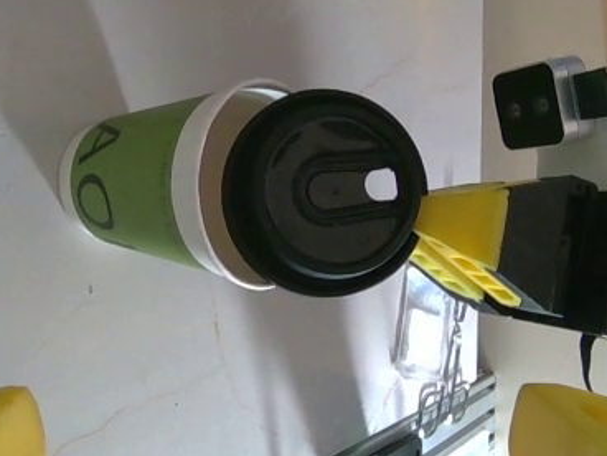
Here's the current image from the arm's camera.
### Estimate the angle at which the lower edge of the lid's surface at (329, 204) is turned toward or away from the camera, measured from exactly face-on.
Toward by 6°.

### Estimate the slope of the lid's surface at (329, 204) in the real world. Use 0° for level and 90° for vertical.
34°.

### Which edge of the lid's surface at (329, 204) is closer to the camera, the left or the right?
Left.

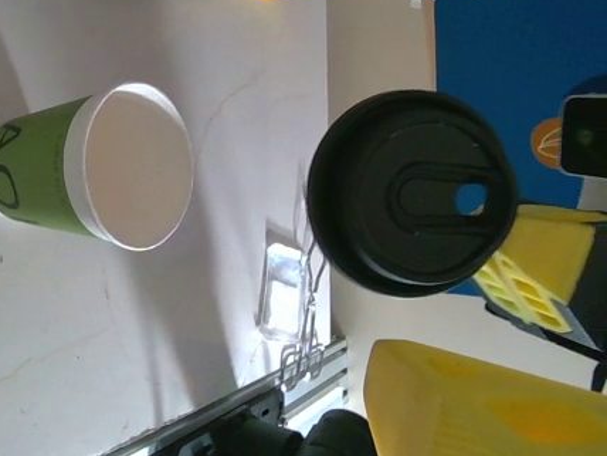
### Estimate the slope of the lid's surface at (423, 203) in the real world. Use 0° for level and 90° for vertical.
44°.

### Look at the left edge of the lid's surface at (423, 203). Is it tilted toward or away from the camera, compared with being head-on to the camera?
Toward.

